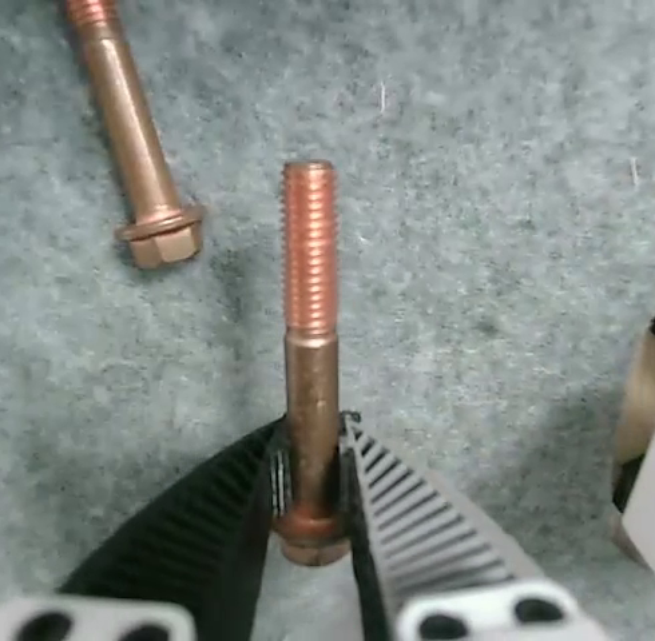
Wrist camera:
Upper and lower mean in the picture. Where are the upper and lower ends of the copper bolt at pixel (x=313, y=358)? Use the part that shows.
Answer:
(x=310, y=160) and (x=316, y=564)
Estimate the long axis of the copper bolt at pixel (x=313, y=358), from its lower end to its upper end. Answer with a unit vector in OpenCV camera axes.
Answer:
x=-0.01, y=-0.96, z=-0.29
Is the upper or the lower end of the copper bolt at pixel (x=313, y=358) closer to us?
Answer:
the upper end
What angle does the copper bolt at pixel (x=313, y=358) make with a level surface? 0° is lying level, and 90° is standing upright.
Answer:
7 degrees
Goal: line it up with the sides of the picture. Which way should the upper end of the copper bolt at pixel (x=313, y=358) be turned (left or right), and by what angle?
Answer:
turn it 1 degree right
